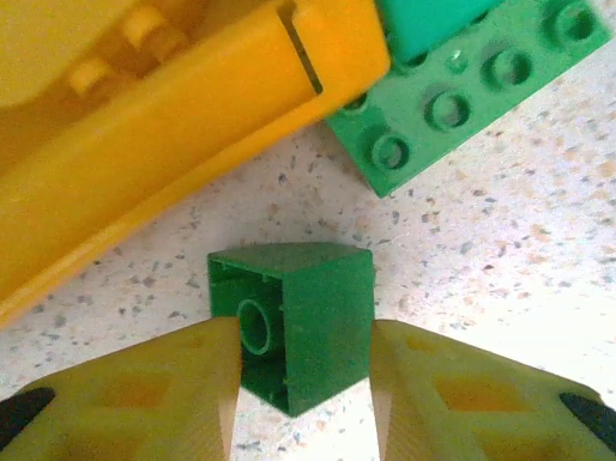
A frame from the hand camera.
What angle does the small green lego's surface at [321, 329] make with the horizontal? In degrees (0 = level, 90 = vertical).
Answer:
43°
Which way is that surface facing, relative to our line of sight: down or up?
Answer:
down
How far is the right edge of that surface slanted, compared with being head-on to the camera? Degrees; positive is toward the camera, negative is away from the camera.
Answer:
-44
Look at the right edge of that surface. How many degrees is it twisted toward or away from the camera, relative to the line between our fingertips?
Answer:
41° away
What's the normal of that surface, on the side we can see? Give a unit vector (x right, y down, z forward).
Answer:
x=0.66, y=0.10, z=-0.75
